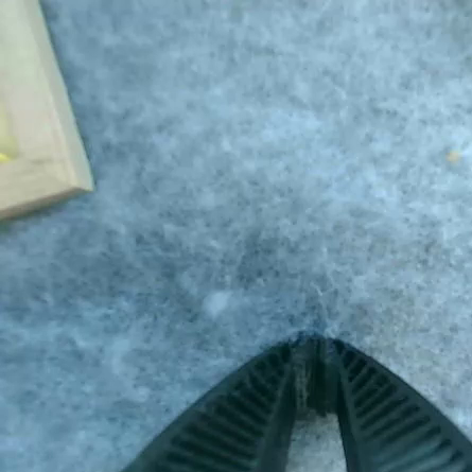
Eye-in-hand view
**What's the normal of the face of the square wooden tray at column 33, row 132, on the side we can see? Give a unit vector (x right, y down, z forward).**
x=-0.05, y=-0.03, z=-1.00

